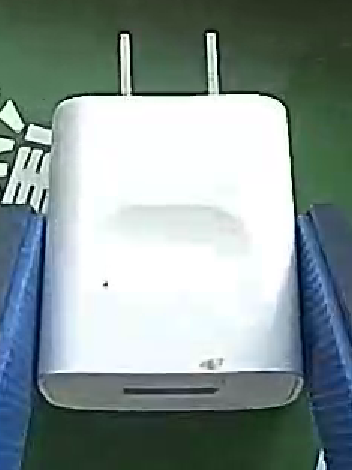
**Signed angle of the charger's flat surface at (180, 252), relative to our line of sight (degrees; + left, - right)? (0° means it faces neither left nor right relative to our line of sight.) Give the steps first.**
Normal (right, down, forward): x=-0.02, y=-0.39, z=-0.92
Result: 1

